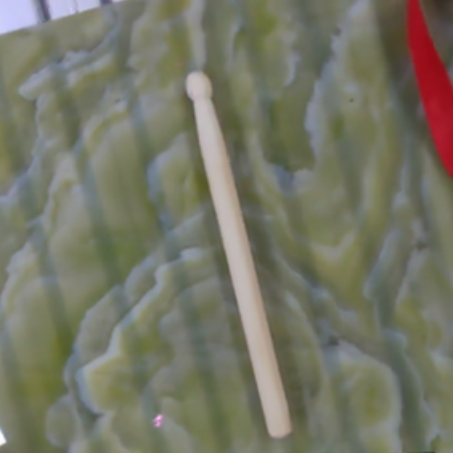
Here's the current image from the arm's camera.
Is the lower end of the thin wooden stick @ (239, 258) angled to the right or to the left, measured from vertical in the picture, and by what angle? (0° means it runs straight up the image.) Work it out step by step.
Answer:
Ends: lower (282, 437); upper (194, 72)
Result: To the right by 13 deg.
